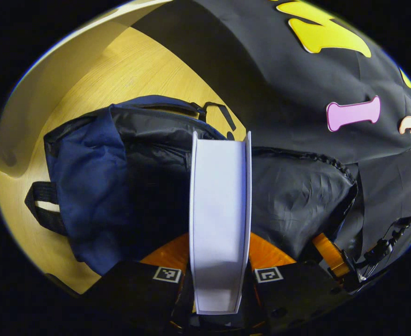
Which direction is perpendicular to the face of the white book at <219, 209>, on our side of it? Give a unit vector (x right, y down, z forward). (-0.01, -0.15, -0.99)
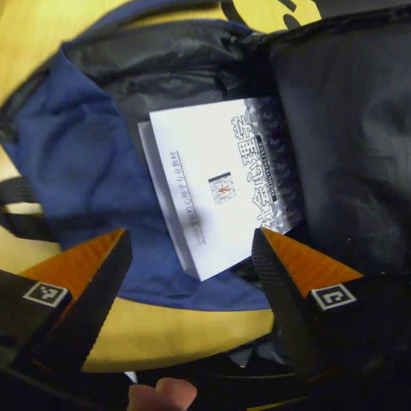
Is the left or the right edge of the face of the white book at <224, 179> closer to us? left
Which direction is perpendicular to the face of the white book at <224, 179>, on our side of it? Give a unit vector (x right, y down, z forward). (0.50, 0.15, -0.85)
